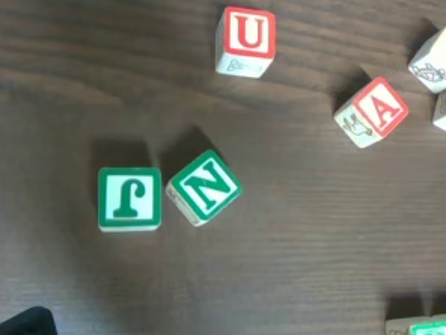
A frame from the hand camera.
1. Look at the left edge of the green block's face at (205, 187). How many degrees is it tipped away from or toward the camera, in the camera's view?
toward by 8°
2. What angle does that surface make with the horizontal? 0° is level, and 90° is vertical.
1°
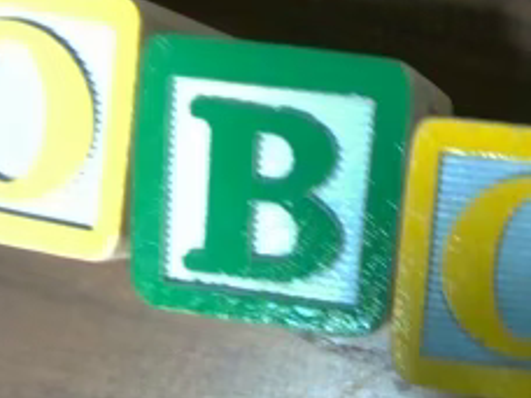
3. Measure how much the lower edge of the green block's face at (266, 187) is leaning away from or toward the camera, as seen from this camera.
away by 1°
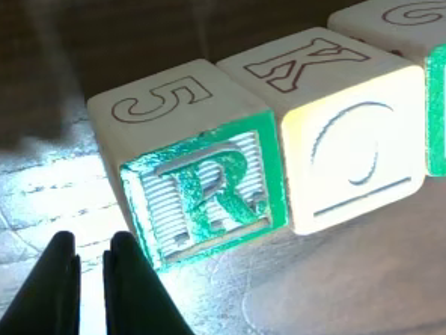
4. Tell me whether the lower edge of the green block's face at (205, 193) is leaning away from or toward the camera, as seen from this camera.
away
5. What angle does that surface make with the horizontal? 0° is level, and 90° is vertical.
1°
